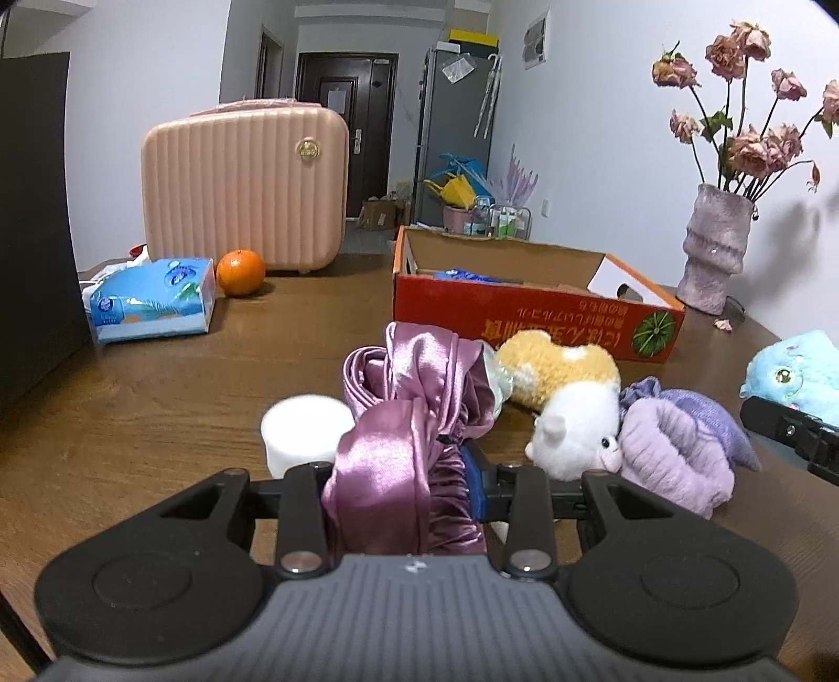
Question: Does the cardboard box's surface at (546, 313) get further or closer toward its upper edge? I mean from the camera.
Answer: Closer

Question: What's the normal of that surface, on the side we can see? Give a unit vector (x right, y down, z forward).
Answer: (0.01, 0.51, -0.86)

